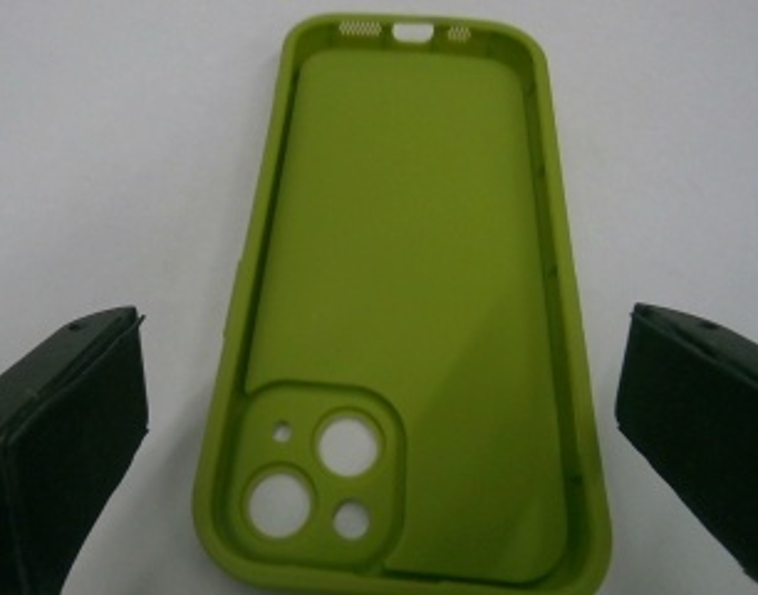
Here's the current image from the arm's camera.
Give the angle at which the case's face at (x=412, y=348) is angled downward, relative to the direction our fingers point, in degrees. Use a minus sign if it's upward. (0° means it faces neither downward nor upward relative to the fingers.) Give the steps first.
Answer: Normal (right, down, forward): (0.09, -0.45, -0.89)
Fingers: (-0.10, -0.30, 0.95)
Result: -44
